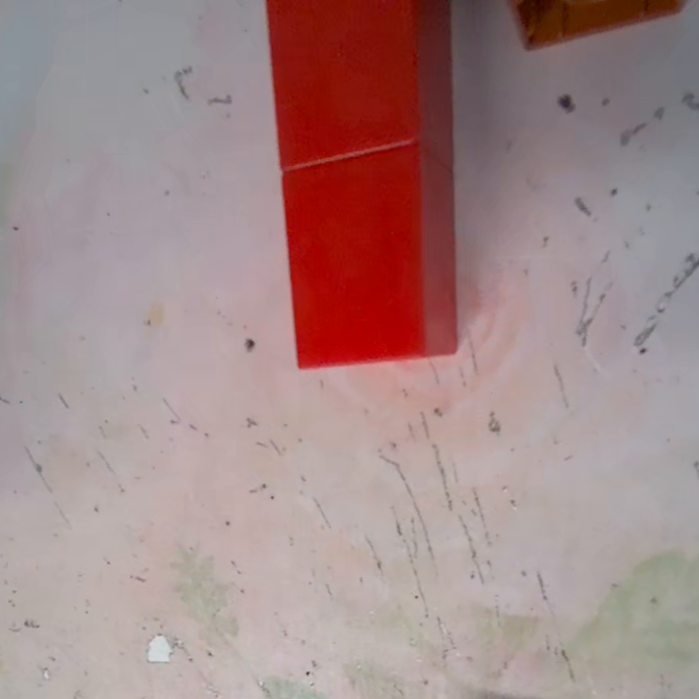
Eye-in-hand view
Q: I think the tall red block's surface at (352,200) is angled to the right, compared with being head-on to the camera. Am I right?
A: Nope.
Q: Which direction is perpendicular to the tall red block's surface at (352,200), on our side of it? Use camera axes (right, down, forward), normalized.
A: [-0.32, 0.00, -0.95]
